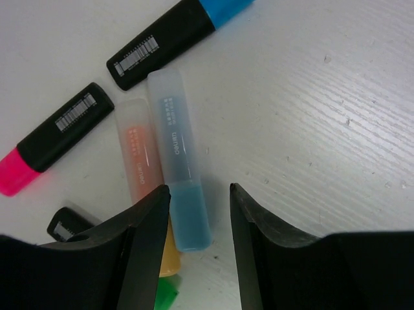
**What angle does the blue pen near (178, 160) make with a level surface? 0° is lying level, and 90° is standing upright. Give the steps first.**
Ends: upper (162, 70); lower (195, 251)
Axis, lower to upper (right, down, forward): [-0.19, -0.97, 0.14]
Up: [-0.18, 0.04, -0.98]
Result: 8°

